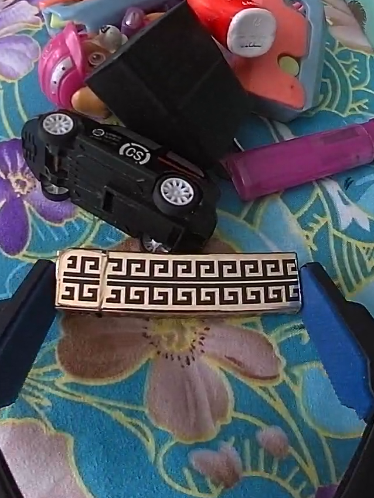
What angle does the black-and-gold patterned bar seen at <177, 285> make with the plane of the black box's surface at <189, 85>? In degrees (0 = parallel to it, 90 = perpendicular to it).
37 degrees
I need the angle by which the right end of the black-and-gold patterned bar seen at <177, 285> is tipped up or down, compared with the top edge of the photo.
0 degrees
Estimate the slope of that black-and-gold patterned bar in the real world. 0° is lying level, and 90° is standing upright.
0 degrees
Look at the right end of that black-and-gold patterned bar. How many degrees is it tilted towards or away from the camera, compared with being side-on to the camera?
5 degrees away from the camera
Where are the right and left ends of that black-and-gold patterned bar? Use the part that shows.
<301, 281> and <54, 280>
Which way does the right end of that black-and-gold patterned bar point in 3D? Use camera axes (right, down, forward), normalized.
x=1.00, y=0.01, z=0.10
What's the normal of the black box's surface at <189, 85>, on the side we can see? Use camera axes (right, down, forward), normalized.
x=0.68, y=0.11, z=-0.73
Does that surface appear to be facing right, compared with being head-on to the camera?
Yes
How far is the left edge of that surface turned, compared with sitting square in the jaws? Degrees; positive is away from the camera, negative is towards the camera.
-40
